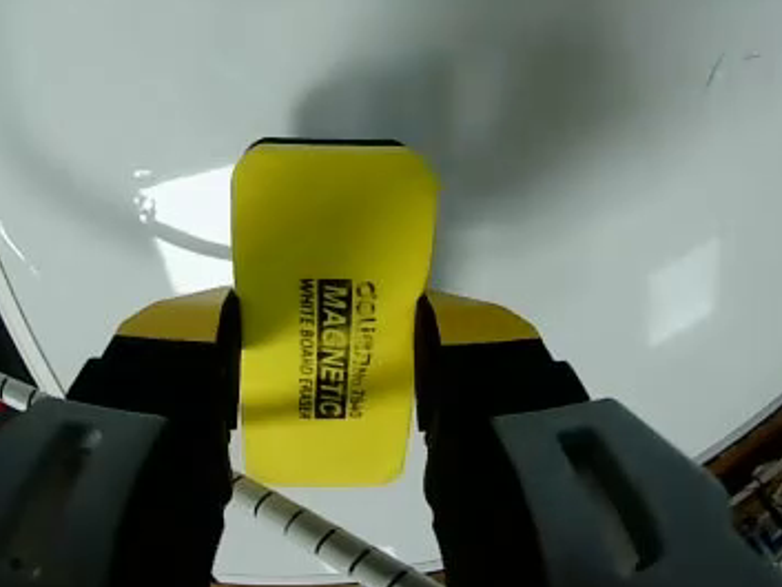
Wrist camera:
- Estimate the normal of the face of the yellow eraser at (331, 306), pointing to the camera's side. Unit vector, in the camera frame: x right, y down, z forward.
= [0.14, 0.40, -0.91]
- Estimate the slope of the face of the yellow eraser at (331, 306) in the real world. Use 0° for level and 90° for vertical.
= 5 deg
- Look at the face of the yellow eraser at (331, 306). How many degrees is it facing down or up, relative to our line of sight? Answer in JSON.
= {"direction": "down", "degrees": 25}
